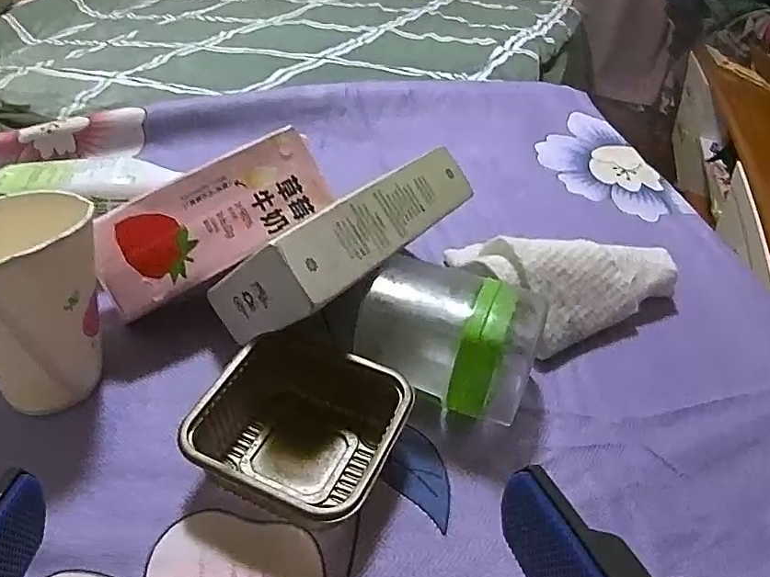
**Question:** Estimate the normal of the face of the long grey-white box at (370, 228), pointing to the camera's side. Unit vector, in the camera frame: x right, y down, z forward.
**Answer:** (0.59, -0.28, -0.76)

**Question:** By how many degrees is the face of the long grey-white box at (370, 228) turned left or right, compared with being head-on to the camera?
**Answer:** 37 deg right

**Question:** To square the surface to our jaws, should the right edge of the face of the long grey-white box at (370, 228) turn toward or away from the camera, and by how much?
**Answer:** turn it 24 deg toward the camera

